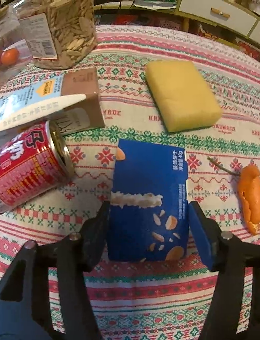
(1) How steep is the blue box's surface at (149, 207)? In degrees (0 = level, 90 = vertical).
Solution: 2°.
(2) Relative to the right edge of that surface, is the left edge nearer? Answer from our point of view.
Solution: Yes.
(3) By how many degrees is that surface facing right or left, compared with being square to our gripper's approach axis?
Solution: 13° right.
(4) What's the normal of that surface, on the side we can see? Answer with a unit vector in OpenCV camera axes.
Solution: x=0.08, y=-0.29, z=-0.95
